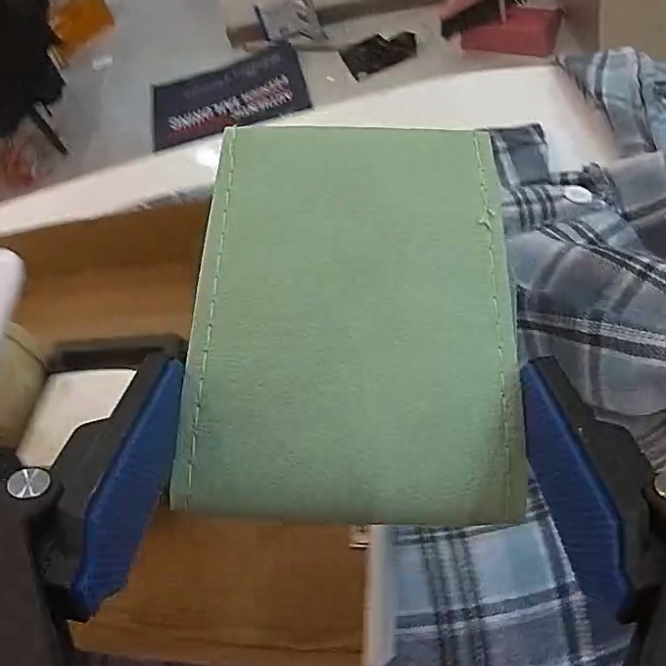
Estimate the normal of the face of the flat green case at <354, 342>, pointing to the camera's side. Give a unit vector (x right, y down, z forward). (-0.04, -0.36, -0.93)
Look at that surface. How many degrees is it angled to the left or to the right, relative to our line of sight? 0°
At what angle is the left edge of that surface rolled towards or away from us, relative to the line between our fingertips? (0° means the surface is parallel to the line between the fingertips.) 1° away
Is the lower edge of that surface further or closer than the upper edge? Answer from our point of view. Closer
